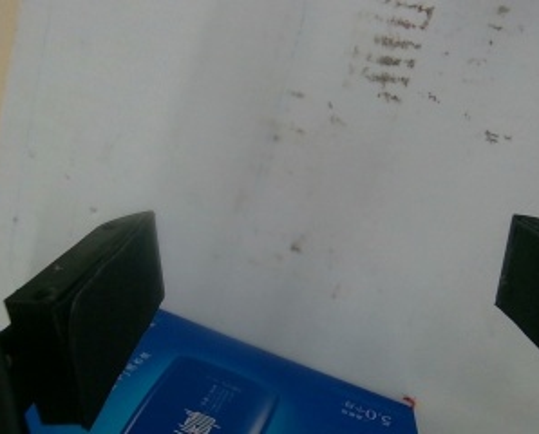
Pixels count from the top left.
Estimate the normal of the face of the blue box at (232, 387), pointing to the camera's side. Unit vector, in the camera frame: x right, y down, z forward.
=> (0.30, -0.93, -0.19)
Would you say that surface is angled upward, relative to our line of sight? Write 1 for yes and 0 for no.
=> 1
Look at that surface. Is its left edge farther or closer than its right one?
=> closer
